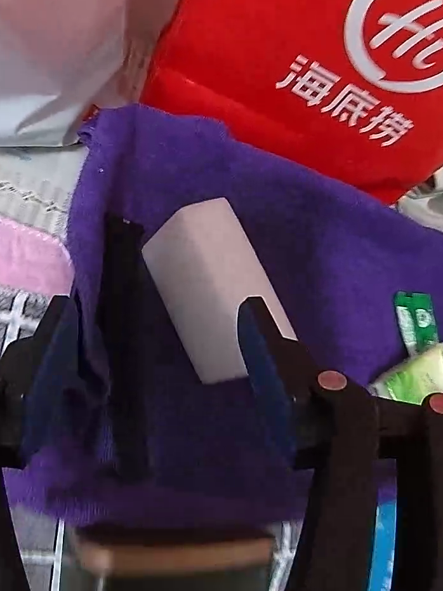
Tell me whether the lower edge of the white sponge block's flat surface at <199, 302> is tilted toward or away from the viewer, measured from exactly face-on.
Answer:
Away from the viewer
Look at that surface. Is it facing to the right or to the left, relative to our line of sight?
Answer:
To the left
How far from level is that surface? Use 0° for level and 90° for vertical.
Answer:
87°
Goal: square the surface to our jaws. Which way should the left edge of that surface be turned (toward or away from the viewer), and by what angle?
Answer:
Turn it toward the viewer by 57°
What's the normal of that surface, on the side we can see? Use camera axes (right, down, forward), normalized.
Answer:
[-0.74, 0.31, -0.59]
